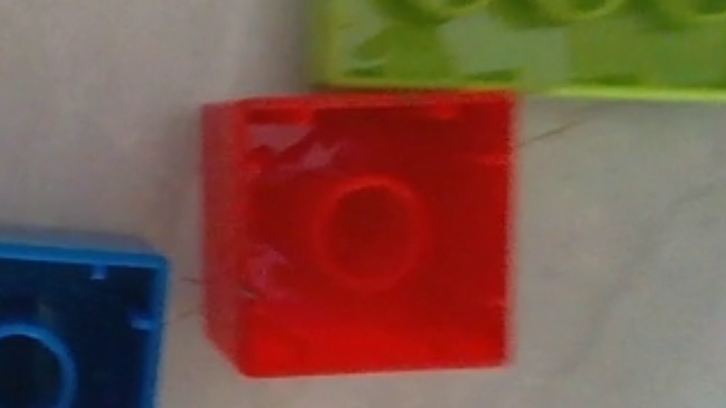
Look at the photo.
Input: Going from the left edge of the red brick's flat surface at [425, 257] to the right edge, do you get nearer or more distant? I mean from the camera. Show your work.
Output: Normal (right, down, forward): [0.36, 0.08, -0.93]
Result: More distant
